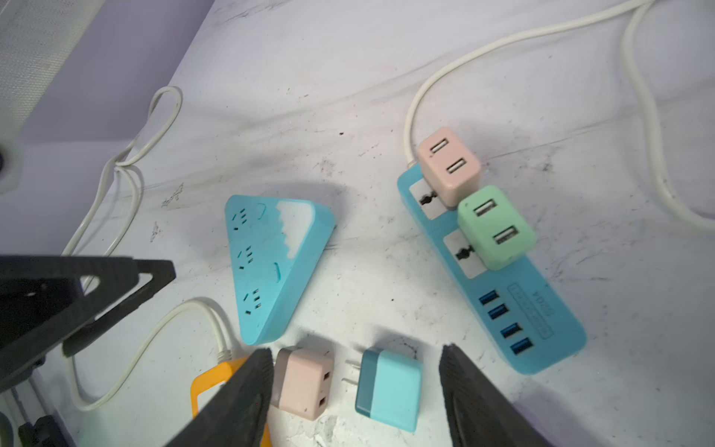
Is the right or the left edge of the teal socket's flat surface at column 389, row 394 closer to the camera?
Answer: right
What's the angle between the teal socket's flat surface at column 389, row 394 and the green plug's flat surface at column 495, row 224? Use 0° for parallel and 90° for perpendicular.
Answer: 9°
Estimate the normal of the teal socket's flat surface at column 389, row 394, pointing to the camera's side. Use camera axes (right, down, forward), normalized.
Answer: (-0.28, -0.27, -0.92)
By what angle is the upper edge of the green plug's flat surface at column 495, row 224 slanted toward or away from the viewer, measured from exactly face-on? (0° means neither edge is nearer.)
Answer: 13° away
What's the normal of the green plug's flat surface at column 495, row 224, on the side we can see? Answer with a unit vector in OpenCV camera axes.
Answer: (-0.42, -0.23, -0.88)
